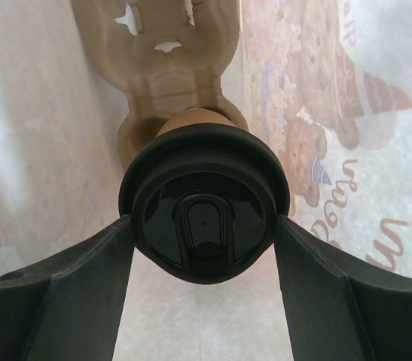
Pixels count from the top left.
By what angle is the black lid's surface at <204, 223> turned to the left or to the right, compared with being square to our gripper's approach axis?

0 deg

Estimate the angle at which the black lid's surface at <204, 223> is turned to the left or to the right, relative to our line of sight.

1 deg left

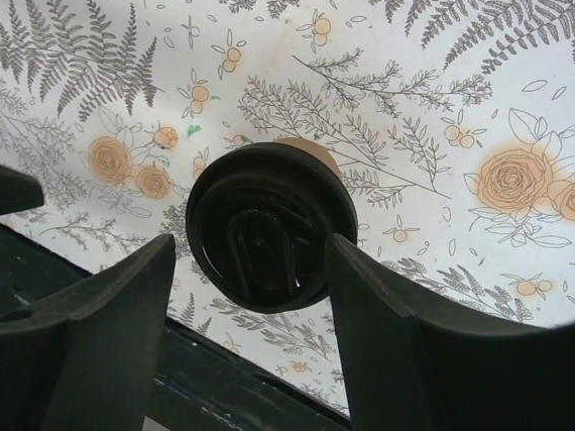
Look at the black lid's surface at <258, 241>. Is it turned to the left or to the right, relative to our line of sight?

left

